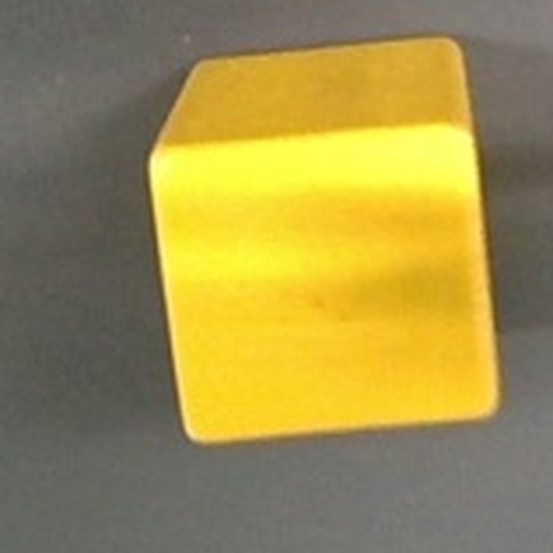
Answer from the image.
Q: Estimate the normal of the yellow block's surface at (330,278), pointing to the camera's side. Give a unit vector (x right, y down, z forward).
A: (-0.07, 0.39, -0.92)
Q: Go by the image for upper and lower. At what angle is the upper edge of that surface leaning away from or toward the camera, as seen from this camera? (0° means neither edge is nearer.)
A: Toward the camera by 23 degrees
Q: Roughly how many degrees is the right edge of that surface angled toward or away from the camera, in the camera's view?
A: Toward the camera by 2 degrees
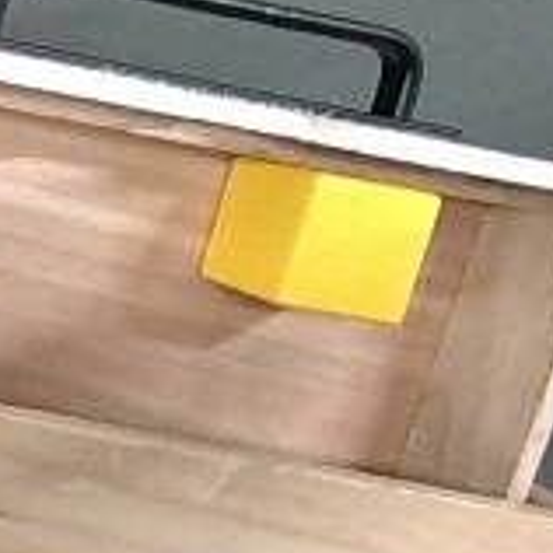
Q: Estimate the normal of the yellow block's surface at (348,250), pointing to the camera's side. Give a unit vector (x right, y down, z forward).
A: (0.48, 0.29, -0.83)
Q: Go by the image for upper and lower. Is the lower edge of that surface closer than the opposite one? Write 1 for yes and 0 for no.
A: 0
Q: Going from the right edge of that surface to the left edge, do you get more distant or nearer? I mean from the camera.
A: Nearer
